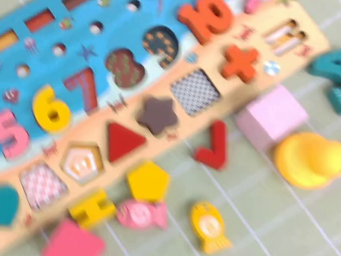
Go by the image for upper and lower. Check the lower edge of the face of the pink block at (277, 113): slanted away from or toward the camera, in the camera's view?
Toward the camera

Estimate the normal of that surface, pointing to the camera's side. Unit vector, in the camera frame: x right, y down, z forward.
x=0.05, y=-0.31, z=-0.95

